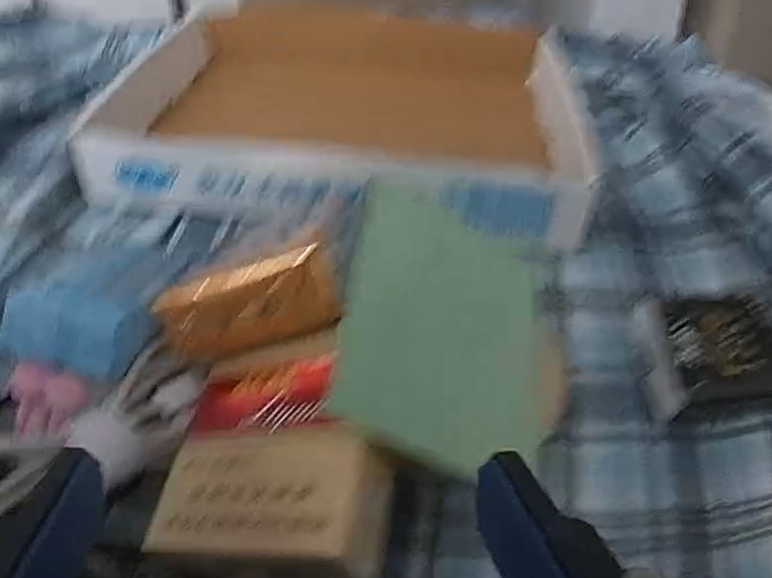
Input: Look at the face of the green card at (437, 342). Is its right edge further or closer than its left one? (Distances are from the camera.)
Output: further
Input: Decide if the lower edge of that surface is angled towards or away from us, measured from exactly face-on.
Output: towards
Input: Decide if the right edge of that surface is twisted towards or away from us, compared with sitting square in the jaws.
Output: away
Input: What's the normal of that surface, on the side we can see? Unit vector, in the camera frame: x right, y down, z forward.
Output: [0.50, -0.49, -0.71]
